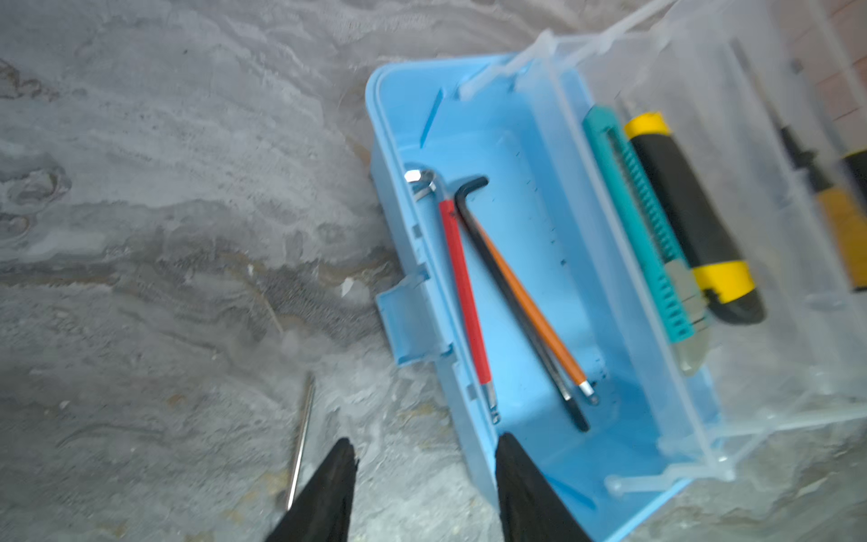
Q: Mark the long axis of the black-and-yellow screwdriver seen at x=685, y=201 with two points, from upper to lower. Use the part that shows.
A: x=627, y=88 and x=748, y=324
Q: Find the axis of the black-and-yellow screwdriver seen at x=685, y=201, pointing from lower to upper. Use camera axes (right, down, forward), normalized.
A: [-0.33, -0.92, 0.20]
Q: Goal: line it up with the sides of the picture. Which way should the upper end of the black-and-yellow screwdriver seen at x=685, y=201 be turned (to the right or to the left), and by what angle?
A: Turn it to the right by 27 degrees.
